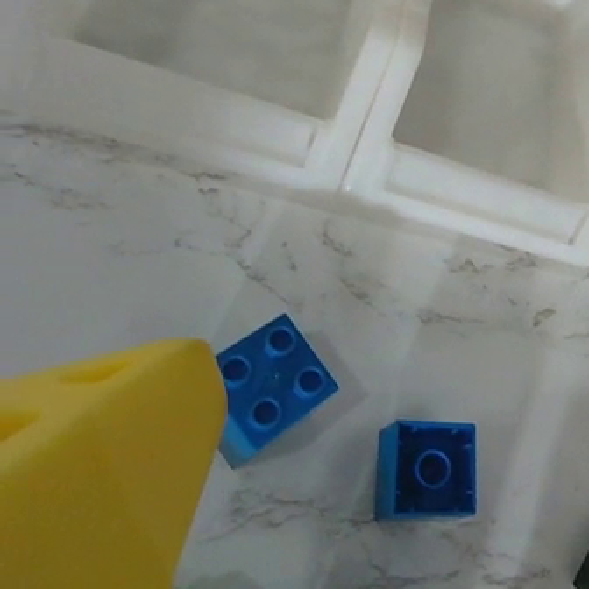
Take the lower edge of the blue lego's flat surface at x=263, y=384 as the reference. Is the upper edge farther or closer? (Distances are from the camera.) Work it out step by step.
Normal (right, down, forward): [0.21, -0.32, -0.92]
Result: Farther

